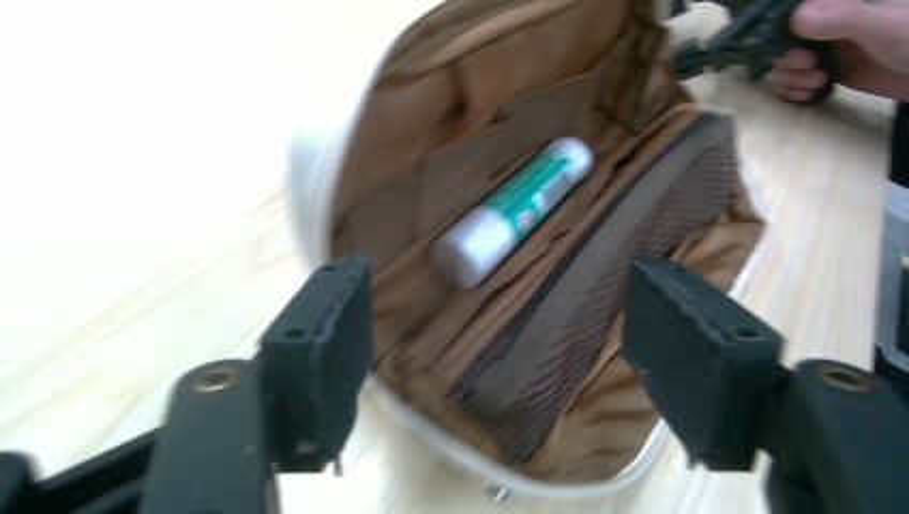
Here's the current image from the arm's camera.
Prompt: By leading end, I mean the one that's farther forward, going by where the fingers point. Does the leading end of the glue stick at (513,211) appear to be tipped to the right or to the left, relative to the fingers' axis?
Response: To the right

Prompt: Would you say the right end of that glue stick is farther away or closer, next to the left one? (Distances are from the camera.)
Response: Farther away

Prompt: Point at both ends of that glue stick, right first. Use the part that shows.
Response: (586,146) and (444,272)

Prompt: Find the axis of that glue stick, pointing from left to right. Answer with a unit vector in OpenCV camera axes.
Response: (0.65, -0.57, 0.49)

